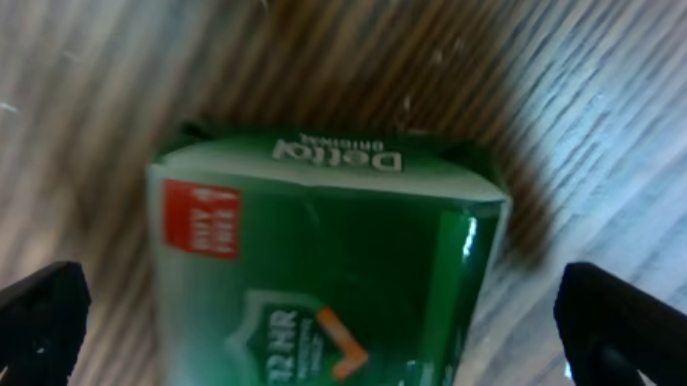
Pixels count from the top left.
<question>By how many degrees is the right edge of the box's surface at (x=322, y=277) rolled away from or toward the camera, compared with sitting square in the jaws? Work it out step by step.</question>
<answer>Normal (right, down, forward): [-0.04, 0.42, -0.91]
Line between the fingertips: [1.00, 0.00, 0.05]
Result: Toward by 5°.</answer>
